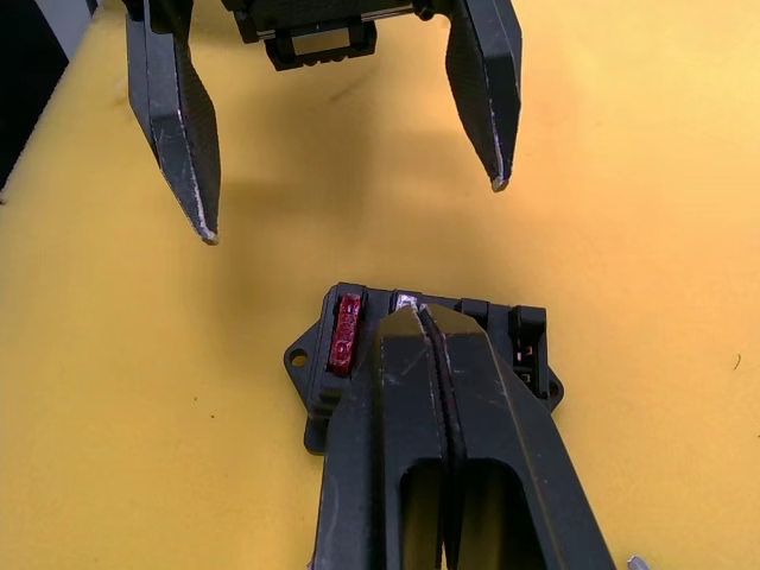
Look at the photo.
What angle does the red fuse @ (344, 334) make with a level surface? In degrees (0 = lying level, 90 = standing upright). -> 0°
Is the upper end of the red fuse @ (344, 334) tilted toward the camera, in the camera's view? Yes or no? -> No
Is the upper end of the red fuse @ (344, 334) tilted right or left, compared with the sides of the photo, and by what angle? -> Right by 11°
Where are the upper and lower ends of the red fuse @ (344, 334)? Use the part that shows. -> (352, 294) and (337, 375)
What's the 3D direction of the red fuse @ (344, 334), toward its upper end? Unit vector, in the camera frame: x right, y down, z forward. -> x=0.15, y=-0.89, z=0.43
